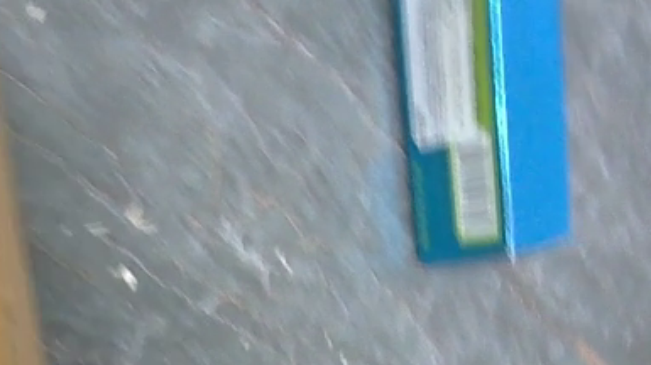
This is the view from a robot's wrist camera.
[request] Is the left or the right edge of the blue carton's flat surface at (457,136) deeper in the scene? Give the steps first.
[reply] Normal (right, down, forward): [-0.71, 0.09, -0.70]
Result: Left
